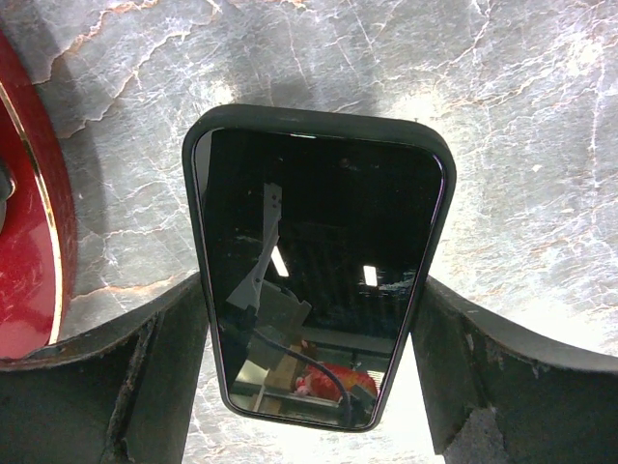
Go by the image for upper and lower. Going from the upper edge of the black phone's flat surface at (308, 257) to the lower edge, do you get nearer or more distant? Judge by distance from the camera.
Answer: more distant
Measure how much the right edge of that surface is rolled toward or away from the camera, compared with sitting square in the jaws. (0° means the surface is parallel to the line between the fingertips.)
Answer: 5 degrees toward
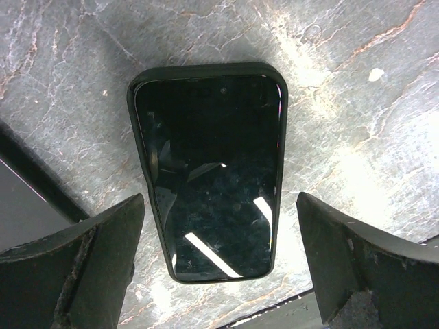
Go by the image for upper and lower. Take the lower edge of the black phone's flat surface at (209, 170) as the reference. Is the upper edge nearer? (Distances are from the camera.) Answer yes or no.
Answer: yes
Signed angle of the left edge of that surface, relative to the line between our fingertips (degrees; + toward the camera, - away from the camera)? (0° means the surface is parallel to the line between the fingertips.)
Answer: 4
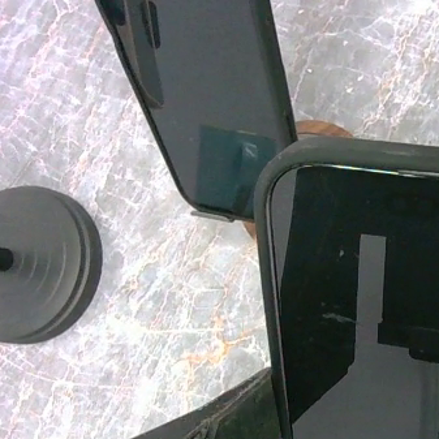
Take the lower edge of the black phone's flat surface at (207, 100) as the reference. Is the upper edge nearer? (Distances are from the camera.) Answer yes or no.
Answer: yes
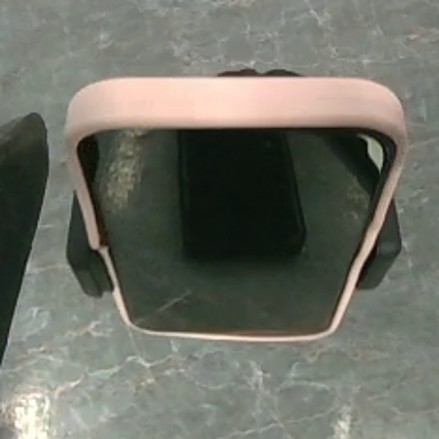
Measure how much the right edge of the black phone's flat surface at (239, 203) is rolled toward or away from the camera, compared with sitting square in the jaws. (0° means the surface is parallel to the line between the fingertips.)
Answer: 2 degrees away
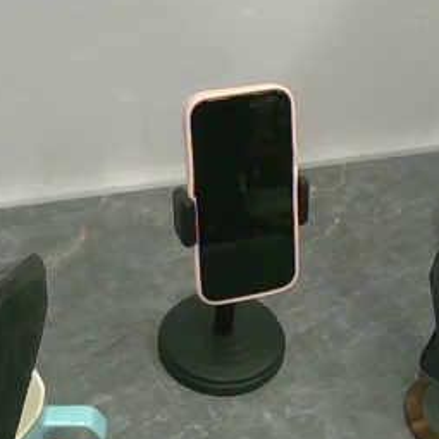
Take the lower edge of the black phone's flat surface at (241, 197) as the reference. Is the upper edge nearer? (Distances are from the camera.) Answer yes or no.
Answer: yes
